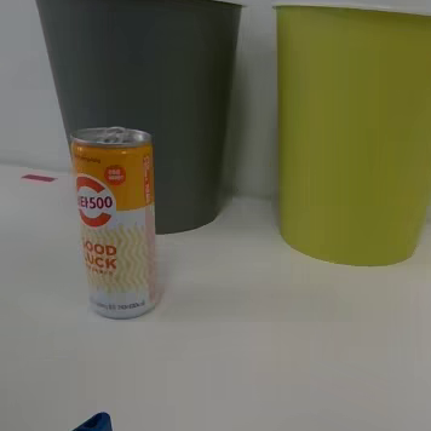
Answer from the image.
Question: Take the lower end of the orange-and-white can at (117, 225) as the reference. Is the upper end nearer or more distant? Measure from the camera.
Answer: Nearer

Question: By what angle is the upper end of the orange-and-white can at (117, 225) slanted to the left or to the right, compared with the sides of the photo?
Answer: 4 degrees left

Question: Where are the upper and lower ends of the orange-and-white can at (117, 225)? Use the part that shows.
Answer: (111, 127) and (124, 318)

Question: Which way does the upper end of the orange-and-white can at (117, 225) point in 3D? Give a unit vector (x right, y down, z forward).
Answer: x=0.04, y=-0.94, z=-0.34

